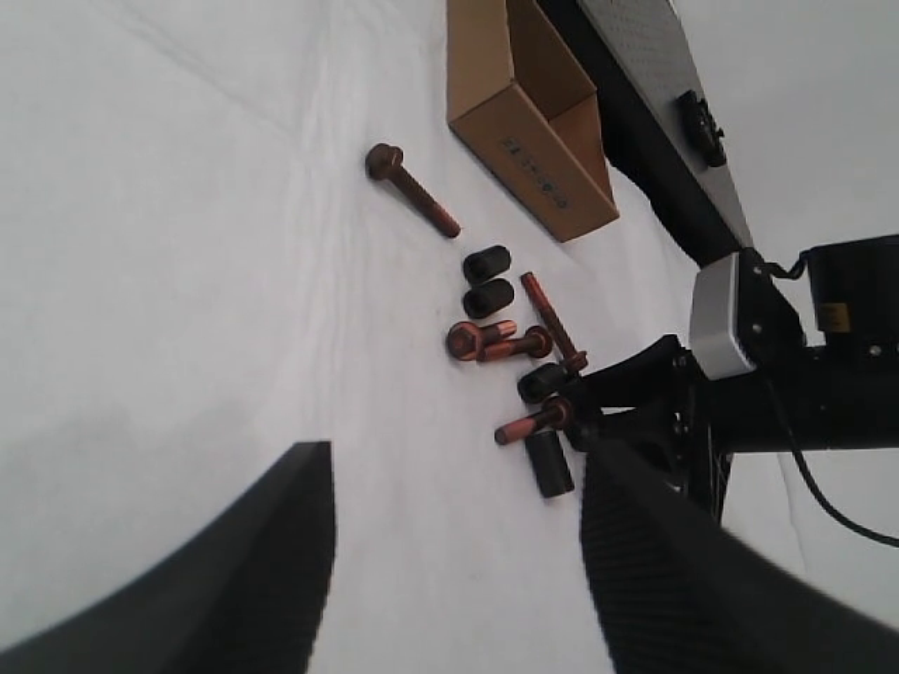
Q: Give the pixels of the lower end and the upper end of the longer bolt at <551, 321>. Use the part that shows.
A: <580, 370> and <524, 274>
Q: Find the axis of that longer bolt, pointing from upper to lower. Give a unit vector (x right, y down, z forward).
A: (0.50, 0.86, 0.05)
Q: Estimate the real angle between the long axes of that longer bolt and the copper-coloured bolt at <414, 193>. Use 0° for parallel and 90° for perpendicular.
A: 51°.
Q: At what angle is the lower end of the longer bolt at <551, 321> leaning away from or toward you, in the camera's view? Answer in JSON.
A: {"direction": "away", "degrees": 6}
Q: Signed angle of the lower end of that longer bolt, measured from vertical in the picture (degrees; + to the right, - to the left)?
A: 30
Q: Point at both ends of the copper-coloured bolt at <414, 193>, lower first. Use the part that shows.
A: <456, 235> and <371, 149>
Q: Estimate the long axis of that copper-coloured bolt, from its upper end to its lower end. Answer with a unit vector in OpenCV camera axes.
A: (0.50, 0.39, 0.77)
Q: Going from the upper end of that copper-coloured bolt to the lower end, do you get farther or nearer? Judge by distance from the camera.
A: Farther.
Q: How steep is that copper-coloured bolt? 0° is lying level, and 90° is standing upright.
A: 8°.
